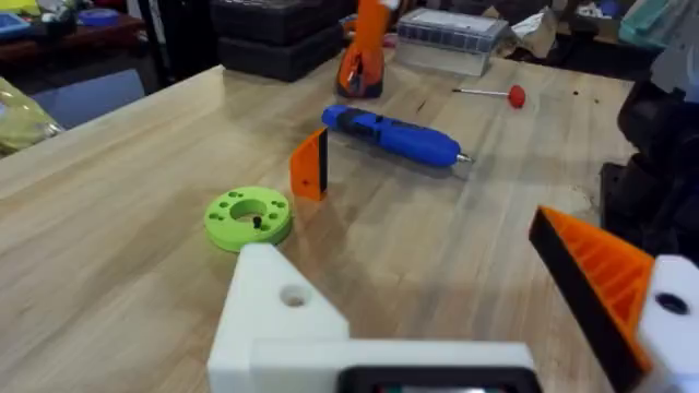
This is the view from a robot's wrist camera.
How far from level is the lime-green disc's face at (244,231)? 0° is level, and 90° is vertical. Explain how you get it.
Normal (right, down, forward): (0.03, -0.78, -0.62)
Up: (0.04, -0.79, -0.61)
Result: 1°.
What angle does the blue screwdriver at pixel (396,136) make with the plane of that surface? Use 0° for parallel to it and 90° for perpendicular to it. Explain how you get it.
Ends: right (472,160); left (323,112)
Axis, left to right (right, down, forward): (0.82, 0.35, -0.44)
Other normal: (0.03, -0.78, -0.62)
Result: 1°.
